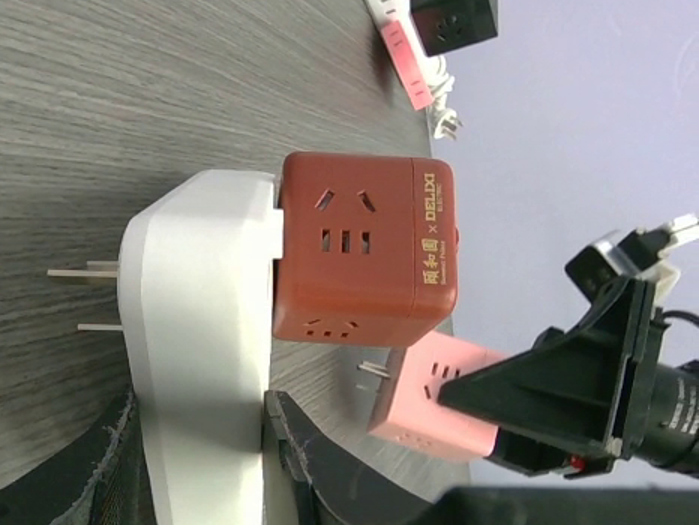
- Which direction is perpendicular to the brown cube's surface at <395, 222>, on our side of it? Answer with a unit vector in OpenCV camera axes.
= [0.19, -0.37, -0.91]
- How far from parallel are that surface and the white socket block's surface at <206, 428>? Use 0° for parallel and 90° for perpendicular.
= 51 deg
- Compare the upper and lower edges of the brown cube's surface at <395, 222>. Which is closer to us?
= The lower edge
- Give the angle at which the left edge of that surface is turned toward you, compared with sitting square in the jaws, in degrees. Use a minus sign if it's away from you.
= -1
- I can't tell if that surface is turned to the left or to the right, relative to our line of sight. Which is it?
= To the right
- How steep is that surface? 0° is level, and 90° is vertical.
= 58 deg
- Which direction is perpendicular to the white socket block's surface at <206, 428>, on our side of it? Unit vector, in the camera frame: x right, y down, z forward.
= [0.12, 0.49, -0.86]
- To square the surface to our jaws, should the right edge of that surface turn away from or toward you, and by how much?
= Turn it 4 deg away from me
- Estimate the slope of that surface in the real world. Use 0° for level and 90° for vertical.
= 71 deg
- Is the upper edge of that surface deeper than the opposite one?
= No
